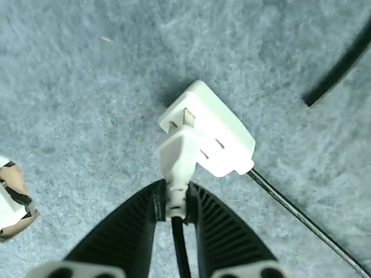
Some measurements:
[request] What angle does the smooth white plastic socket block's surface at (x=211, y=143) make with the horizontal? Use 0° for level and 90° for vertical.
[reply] 7°.
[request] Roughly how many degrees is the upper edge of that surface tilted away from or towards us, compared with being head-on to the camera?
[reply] 35° towards.
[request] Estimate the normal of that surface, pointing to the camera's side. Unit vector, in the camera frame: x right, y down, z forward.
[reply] x=-0.18, y=0.56, z=-0.81
